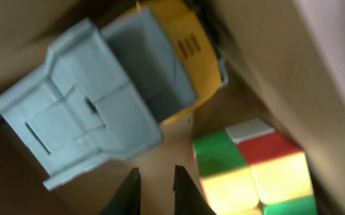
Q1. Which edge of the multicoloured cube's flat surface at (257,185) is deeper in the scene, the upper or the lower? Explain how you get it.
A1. Normal (right, down, forward): [-0.01, 0.23, -0.97]
Result: Lower

